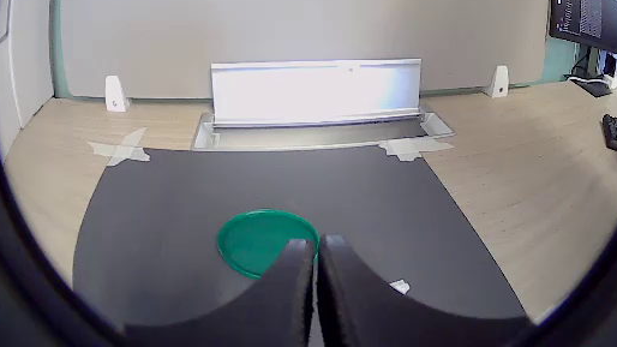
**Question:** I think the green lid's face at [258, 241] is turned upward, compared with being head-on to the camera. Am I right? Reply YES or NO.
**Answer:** YES

